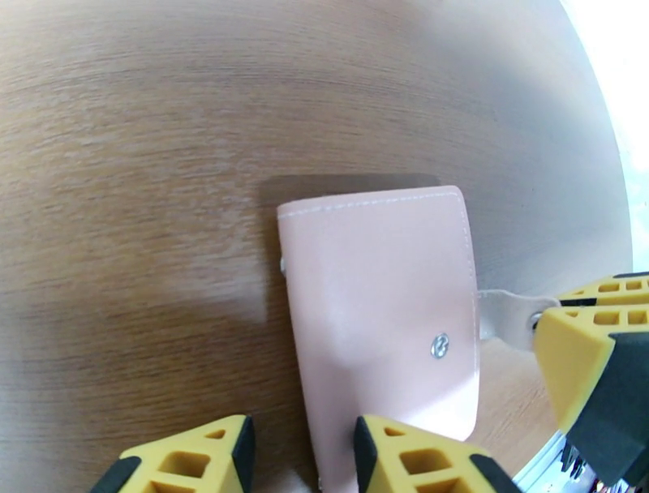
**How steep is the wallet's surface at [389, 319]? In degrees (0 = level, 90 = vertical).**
3 degrees

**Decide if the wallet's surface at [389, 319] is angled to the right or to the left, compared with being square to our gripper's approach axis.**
Right

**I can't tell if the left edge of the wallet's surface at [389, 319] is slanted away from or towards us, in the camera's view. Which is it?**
Towards

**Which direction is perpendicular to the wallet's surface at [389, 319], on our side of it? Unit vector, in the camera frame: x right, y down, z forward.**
[0.40, -0.05, -0.91]

